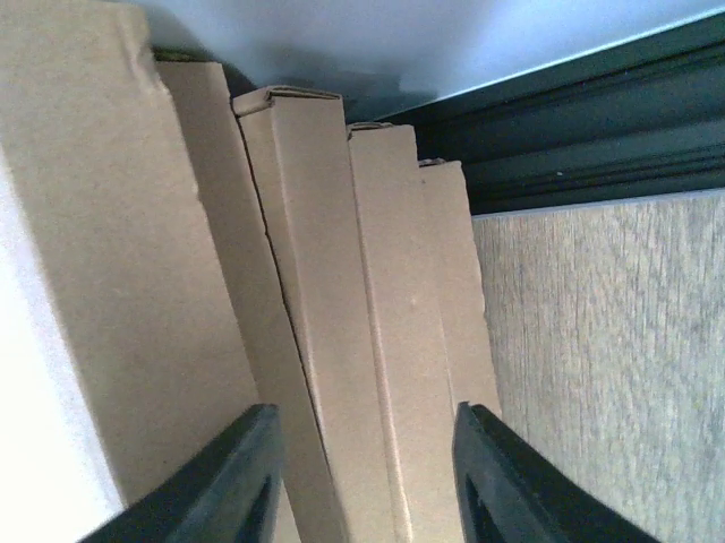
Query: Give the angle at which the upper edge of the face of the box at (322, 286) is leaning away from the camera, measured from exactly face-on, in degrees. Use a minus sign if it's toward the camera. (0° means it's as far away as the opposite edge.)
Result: -4
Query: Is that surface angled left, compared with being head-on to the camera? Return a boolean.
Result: False
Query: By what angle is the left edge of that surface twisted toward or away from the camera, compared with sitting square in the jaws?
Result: Toward the camera by 44 degrees
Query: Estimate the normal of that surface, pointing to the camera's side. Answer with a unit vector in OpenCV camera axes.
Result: [0.69, 0.04, -0.72]
